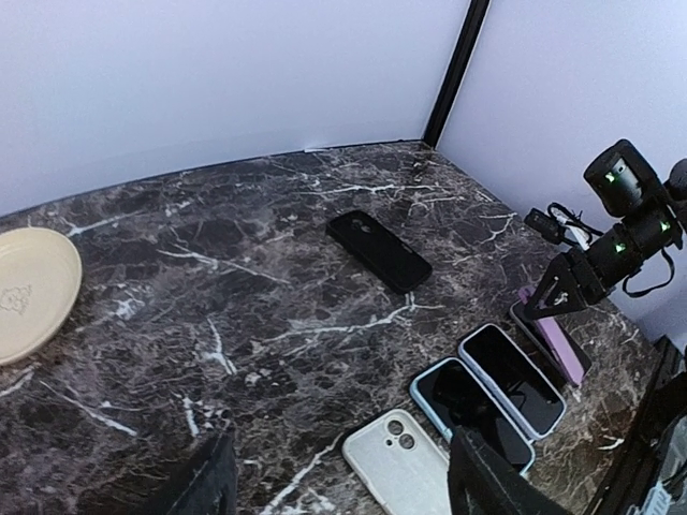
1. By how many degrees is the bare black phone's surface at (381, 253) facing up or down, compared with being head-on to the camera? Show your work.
Normal (right, down, forward): [0.21, -0.71, -0.67]
Result: Up by 49 deg.
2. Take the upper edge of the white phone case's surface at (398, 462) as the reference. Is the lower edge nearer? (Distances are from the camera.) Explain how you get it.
Normal (right, down, forward): [0.21, -0.72, -0.66]
Result: Yes.
